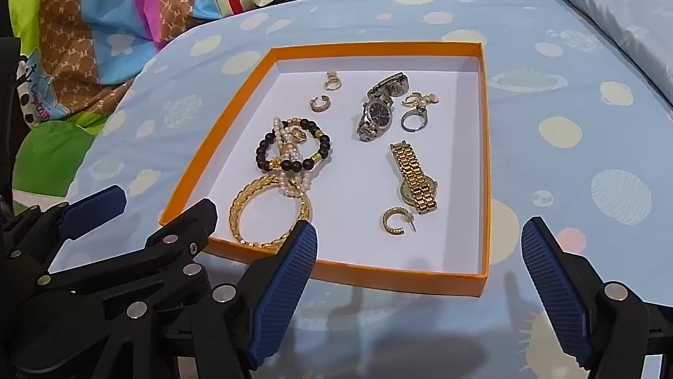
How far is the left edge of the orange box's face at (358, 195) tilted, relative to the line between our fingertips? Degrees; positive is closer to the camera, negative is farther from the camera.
-3
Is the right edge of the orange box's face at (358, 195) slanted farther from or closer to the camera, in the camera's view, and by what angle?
closer to the camera by 13 deg
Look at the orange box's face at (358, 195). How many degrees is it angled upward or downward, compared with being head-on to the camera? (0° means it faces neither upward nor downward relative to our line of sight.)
upward by 35 deg
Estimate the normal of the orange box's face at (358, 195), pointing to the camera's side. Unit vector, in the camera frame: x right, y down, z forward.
x=-0.24, y=-0.58, z=-0.78
